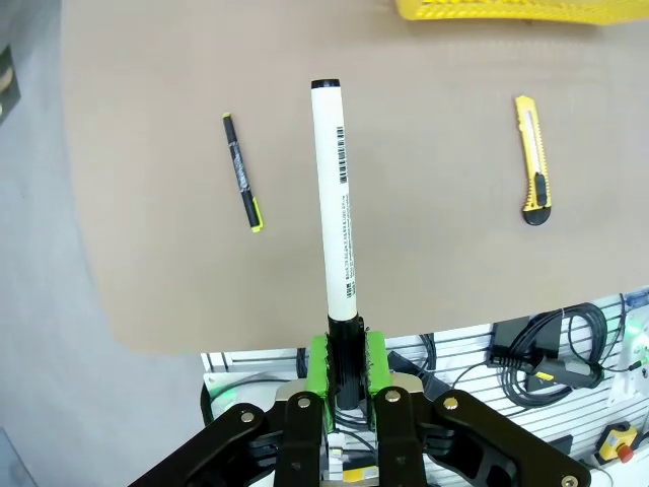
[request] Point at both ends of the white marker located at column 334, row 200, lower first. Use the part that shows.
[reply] column 343, row 321 and column 325, row 80
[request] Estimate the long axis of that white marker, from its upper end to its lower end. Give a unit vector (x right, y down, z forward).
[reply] (0.08, 0.94, 0.34)
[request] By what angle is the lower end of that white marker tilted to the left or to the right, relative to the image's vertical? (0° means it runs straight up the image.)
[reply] to the right by 4°
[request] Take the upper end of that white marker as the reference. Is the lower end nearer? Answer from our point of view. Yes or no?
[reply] no
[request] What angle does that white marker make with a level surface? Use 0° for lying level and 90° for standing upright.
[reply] 7°
